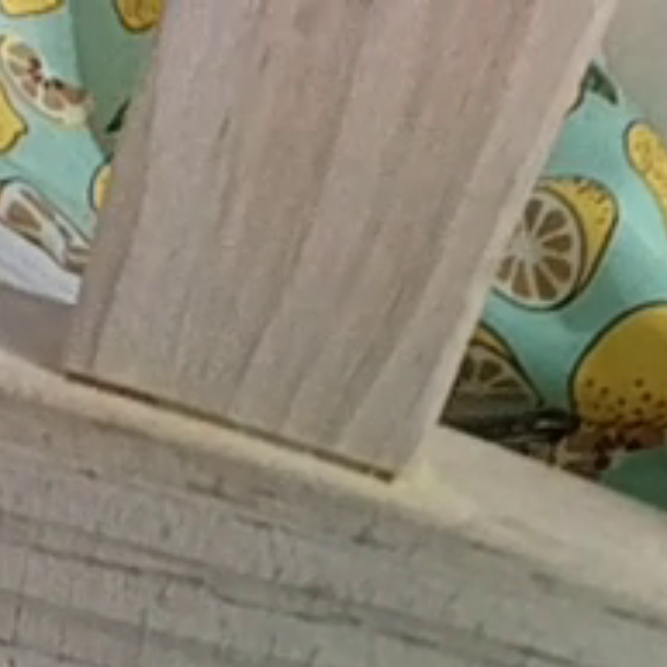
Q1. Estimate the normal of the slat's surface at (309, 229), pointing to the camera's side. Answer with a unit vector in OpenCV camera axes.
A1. x=-0.13, y=0.26, z=-0.96

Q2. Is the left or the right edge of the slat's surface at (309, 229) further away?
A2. the left edge

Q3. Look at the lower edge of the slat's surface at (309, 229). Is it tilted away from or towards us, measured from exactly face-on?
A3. away from us

